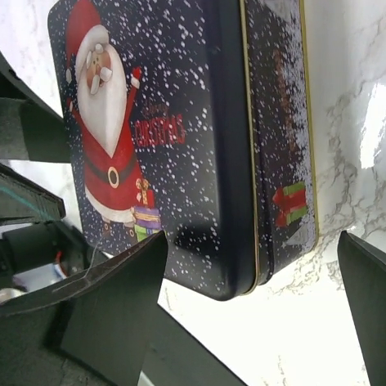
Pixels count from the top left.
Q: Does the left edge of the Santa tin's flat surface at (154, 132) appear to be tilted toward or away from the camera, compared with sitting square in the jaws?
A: Away.
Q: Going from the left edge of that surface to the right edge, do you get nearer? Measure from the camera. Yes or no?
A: Yes.
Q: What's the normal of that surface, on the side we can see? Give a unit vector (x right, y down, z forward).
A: [-0.79, 0.16, -0.60]
